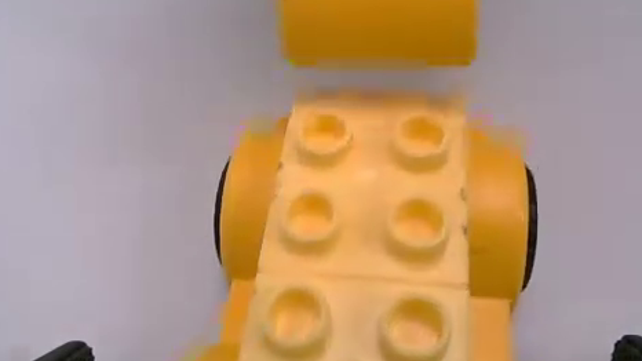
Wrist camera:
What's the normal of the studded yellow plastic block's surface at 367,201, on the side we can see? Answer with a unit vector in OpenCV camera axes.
[-0.11, -0.53, -0.84]

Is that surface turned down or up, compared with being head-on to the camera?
up

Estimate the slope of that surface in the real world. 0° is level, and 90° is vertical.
2 degrees

